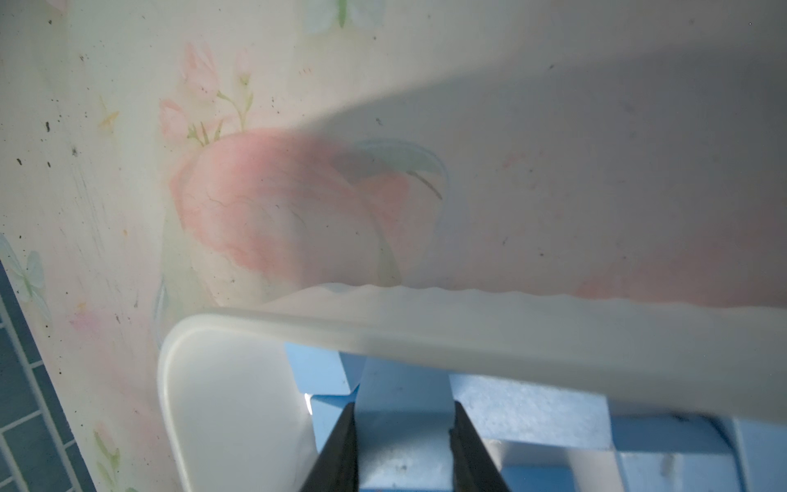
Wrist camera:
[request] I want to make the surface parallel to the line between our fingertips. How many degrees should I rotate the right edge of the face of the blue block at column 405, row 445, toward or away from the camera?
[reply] Turn it away from the camera by 2°.
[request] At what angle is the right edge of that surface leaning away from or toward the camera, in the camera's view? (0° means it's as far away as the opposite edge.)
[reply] Toward by 1°.
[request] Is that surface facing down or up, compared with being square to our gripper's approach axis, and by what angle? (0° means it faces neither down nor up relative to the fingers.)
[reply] Up by 33°.
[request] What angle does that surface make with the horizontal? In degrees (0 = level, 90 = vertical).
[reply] 28°.
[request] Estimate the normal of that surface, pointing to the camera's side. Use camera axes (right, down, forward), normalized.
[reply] x=-0.06, y=-0.14, z=-0.99
